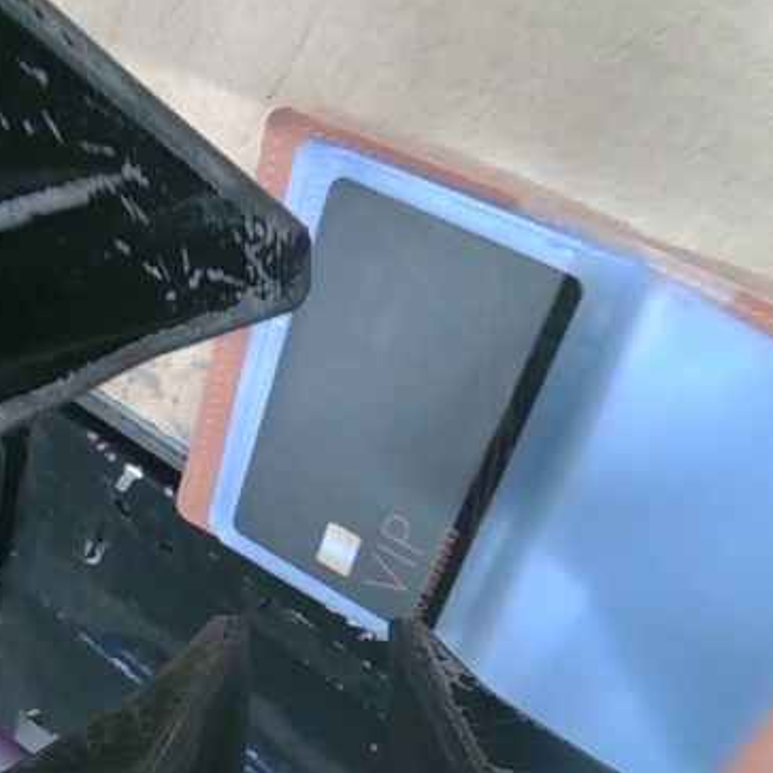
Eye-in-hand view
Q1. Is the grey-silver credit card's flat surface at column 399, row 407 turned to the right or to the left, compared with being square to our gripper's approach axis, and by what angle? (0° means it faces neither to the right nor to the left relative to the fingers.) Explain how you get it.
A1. Normal (right, down, forward): x=-0.47, y=0.20, z=-0.86
Fingers: x=-0.05, y=-0.65, z=0.76
Result: left by 35 degrees

